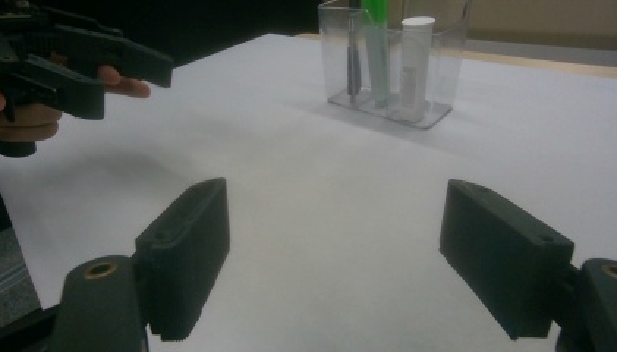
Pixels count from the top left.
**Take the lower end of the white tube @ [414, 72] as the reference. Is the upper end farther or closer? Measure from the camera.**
Closer.

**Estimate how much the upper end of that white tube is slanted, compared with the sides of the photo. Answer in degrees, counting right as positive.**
3

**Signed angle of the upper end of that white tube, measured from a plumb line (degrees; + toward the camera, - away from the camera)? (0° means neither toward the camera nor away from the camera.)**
2

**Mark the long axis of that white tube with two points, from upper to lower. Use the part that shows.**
[417, 17] and [411, 122]

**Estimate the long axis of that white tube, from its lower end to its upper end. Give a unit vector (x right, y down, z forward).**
x=-0.15, y=-0.77, z=-0.62

